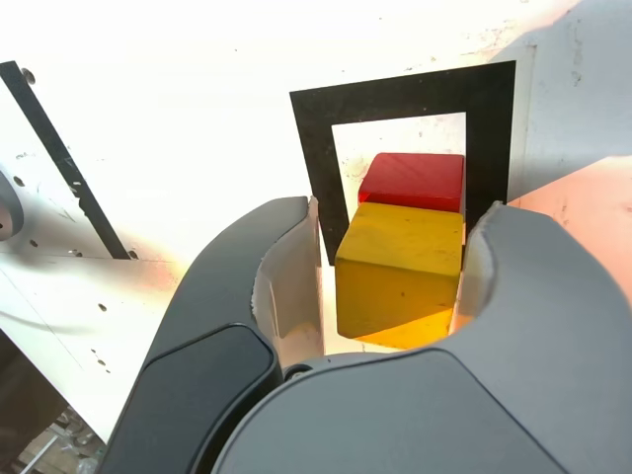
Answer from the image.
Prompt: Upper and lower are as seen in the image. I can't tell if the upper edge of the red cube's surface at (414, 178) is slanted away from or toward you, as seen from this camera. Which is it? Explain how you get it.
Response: Normal (right, down, forward): [-0.09, -0.81, -0.58]
Result: Away

